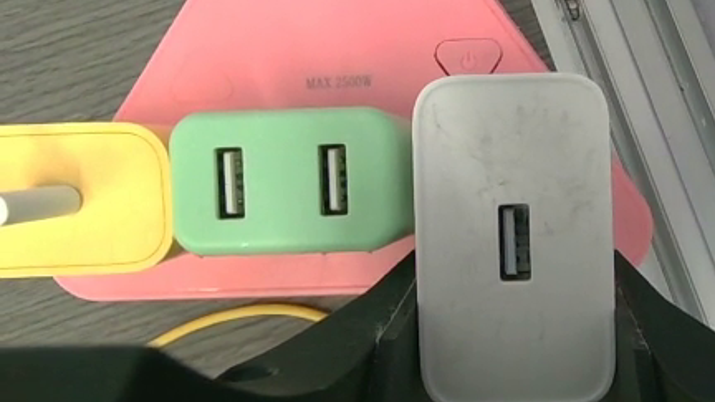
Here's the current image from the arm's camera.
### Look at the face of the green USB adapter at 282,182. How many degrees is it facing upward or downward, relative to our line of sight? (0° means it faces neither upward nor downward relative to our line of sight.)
Upward by 1 deg

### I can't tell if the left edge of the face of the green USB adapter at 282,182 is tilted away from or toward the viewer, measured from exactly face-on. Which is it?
Away from the viewer

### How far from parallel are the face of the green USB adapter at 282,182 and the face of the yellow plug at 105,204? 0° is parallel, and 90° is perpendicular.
3 deg

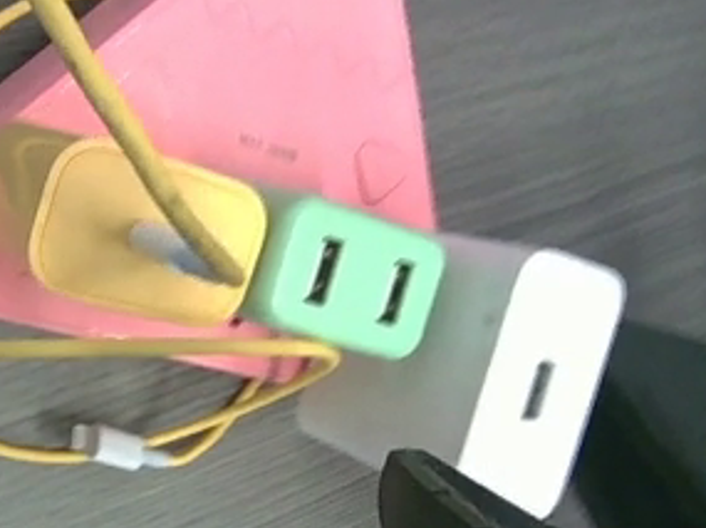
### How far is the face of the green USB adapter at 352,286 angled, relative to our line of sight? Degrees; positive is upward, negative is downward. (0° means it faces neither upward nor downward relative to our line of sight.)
-10

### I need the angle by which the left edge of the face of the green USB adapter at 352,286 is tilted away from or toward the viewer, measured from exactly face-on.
Toward the viewer by 38 deg

